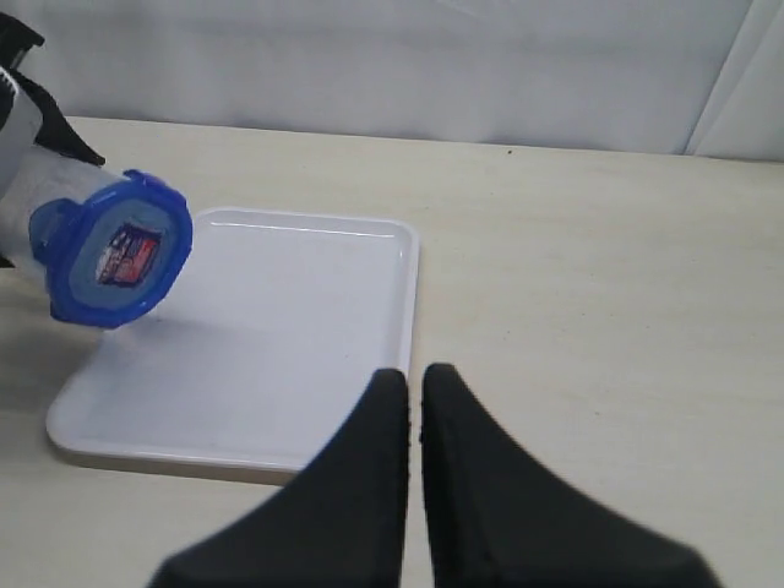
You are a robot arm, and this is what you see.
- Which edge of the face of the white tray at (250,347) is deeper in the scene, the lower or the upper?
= the upper edge
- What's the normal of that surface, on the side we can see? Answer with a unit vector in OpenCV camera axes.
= x=0.05, y=-0.79, z=-0.61
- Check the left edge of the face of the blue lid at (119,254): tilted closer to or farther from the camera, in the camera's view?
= closer
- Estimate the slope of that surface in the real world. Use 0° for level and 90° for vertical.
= 85 deg
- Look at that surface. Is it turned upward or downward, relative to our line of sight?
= down
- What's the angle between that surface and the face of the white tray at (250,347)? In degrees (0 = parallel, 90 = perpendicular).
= 85 deg
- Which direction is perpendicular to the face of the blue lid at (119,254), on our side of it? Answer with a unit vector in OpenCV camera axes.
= x=0.81, y=0.46, z=-0.37
